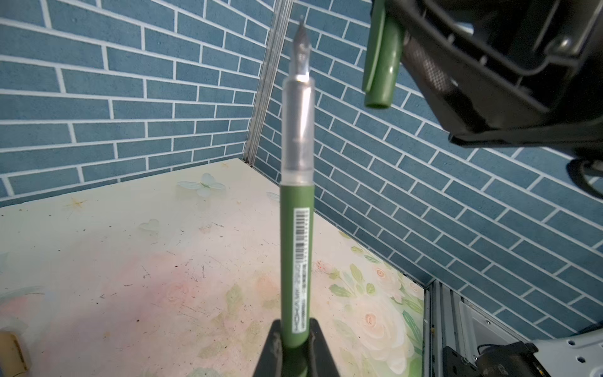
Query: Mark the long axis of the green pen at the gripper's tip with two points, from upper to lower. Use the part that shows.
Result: (299, 22) and (293, 350)
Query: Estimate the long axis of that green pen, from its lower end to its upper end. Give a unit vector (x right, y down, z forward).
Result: [0.02, -0.99, -0.12]
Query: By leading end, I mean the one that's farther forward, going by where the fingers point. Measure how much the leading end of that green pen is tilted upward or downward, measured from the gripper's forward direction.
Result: 75 degrees up.
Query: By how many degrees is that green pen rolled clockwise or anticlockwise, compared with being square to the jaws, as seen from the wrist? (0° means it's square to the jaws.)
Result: 1 degree clockwise.
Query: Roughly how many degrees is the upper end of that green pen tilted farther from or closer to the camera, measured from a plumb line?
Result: 19 degrees farther.
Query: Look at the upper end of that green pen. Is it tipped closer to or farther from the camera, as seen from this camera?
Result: Closer.
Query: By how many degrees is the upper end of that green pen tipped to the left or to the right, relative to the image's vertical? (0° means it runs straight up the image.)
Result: 1 degree right.
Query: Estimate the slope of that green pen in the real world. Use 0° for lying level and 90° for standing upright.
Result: 61 degrees.
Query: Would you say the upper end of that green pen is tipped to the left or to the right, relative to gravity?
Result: Left.
